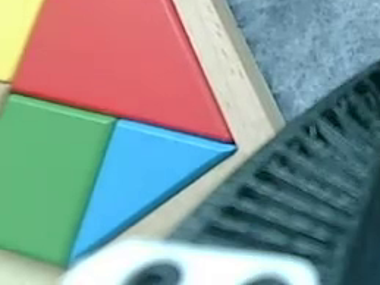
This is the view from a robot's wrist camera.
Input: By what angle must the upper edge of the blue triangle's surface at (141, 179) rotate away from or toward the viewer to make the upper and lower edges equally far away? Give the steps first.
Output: Normal (right, down, forward): x=-0.57, y=-0.07, z=-0.82
Result: Turn it 2° toward the viewer
